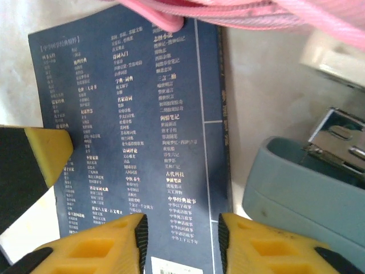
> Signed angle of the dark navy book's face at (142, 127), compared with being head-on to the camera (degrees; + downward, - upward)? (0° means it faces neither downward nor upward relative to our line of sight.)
7
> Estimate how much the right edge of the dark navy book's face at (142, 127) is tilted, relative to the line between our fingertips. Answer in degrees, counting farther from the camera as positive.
-25
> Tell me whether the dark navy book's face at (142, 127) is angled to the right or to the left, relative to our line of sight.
To the left
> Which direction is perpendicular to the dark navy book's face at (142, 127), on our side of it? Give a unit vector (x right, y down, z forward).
x=-0.42, y=0.14, z=-0.90
